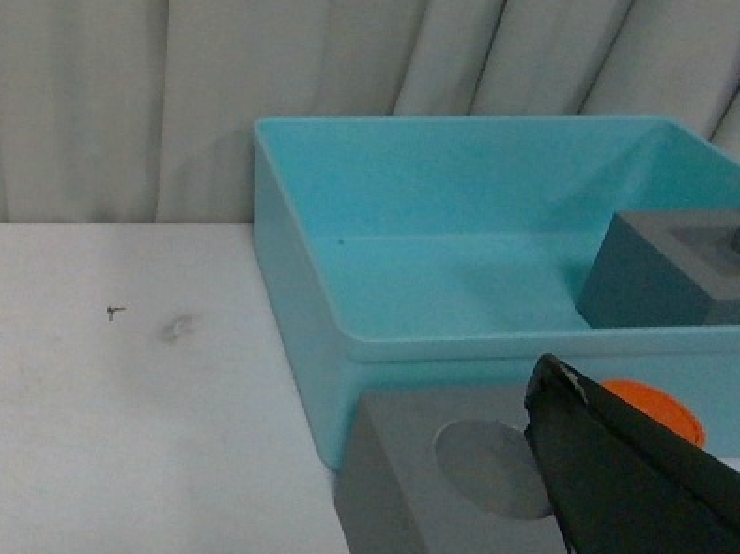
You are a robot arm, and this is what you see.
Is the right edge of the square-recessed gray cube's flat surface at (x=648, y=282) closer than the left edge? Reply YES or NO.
YES

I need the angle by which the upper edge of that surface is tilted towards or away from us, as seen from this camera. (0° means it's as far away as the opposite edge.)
Towards us by 7 degrees

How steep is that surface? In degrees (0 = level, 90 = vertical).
89 degrees

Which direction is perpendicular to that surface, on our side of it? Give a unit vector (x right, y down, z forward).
x=-0.93, y=0.07, z=-0.36

